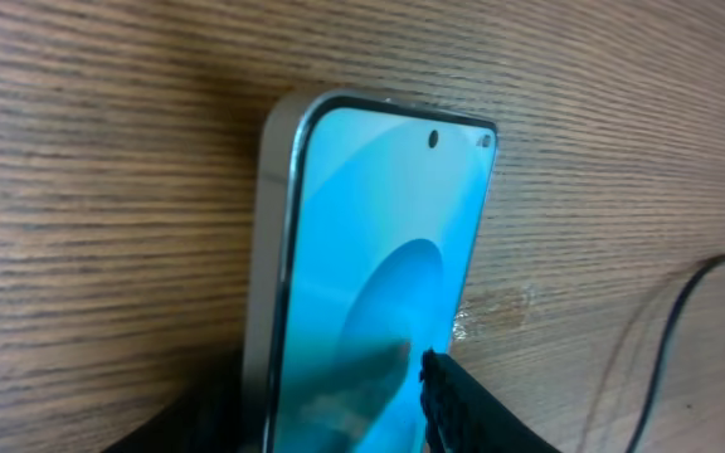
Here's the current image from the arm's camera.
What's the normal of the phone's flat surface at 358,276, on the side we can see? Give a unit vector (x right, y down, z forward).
[0.62, 0.28, -0.73]
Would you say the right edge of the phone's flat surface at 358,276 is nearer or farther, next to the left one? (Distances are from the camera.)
Farther.
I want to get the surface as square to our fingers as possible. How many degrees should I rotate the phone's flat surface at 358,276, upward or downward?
Turn it 6° downward.
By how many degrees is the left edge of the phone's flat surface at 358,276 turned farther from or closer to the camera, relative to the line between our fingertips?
37° closer to the camera.
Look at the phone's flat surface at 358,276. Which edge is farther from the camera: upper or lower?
The lower edge.
